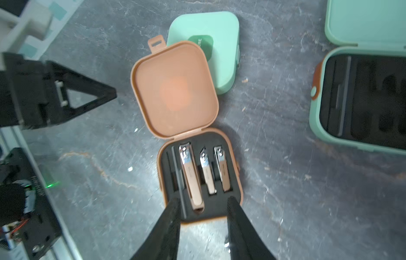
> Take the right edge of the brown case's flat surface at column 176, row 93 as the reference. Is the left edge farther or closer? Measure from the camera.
Farther.
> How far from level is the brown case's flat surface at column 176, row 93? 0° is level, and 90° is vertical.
18°.
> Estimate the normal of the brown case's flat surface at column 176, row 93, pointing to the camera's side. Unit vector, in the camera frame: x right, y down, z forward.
[-0.13, 0.17, -0.98]
